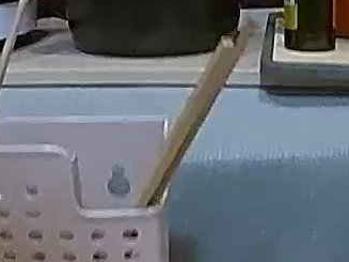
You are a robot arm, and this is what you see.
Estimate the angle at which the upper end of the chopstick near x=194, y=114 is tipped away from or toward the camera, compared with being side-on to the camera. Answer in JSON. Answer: {"direction": "toward", "degrees": 36}
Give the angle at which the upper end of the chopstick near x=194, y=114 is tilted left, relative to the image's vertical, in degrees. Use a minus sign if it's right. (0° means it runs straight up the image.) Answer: -29
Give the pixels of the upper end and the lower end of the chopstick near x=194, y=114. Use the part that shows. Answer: x=246, y=18 and x=142, y=209
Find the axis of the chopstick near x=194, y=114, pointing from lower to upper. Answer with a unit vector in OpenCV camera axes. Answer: x=0.37, y=-0.70, z=-0.60
